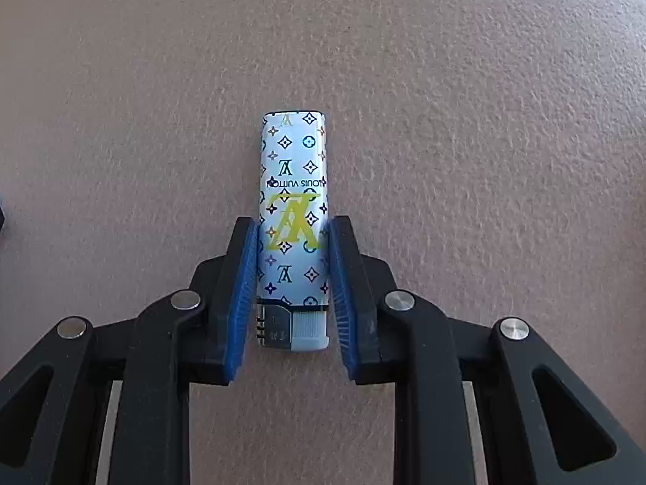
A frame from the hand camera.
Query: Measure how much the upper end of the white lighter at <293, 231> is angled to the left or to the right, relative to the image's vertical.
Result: 0 deg
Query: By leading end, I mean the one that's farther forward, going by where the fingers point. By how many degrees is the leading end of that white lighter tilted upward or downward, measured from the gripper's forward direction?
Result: upward by 52 deg
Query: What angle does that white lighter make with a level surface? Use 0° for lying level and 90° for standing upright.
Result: 0 deg
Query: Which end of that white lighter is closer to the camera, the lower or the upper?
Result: the lower end
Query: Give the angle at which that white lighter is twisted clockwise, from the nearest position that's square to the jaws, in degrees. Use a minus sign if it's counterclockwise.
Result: 0
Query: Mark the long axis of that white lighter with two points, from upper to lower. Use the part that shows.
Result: <294, 110> and <292, 350>
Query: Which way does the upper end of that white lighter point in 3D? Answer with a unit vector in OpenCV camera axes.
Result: [-0.01, -0.99, 0.11]
